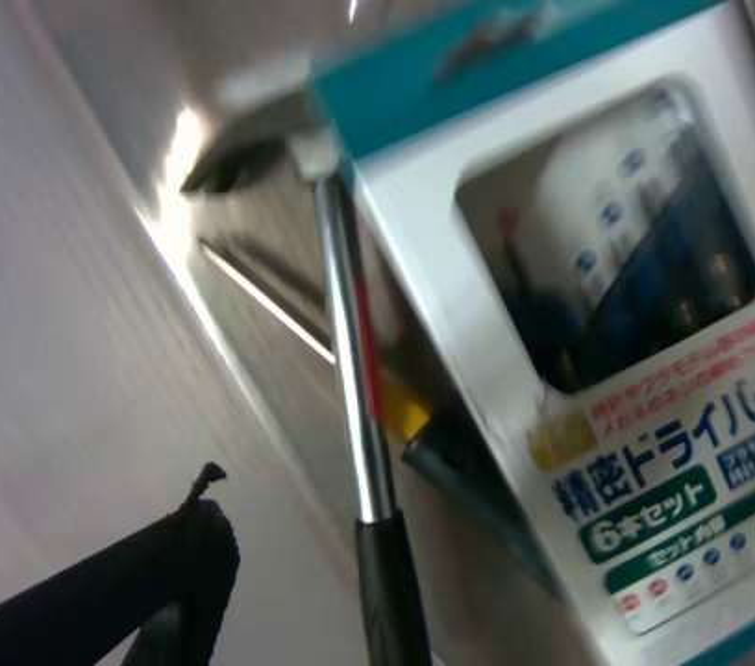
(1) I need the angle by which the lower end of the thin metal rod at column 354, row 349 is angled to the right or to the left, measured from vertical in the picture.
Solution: right by 7°
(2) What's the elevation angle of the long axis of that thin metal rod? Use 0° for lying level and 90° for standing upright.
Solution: 6°
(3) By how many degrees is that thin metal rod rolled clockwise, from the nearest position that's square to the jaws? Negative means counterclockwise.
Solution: -6
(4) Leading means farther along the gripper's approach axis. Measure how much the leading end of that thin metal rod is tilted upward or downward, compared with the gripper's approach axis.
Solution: up by 73°
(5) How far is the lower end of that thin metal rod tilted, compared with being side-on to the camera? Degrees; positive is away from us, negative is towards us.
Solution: 8
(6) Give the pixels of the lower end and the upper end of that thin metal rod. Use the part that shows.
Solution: column 377, row 522 and column 332, row 177
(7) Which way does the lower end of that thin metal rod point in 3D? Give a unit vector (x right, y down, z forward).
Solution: x=0.12, y=0.99, z=0.11
